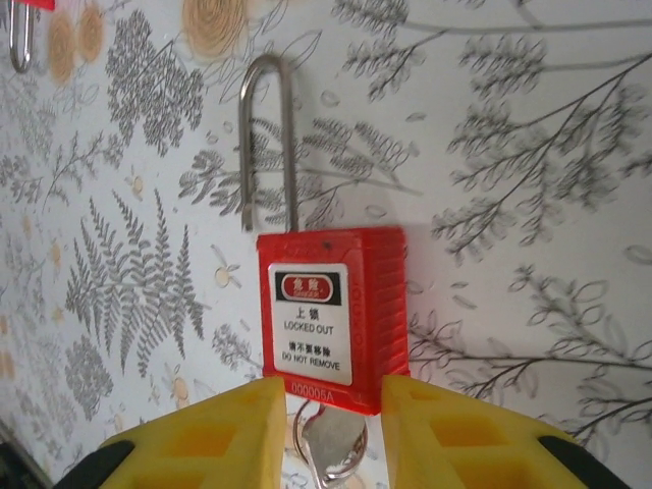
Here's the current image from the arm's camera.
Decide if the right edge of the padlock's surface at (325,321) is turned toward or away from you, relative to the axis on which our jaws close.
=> toward me
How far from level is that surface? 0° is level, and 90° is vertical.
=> 2°
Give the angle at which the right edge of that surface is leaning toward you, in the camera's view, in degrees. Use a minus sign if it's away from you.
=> 38
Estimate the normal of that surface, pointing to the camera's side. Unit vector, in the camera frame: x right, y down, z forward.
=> (-0.61, 0.06, -0.79)
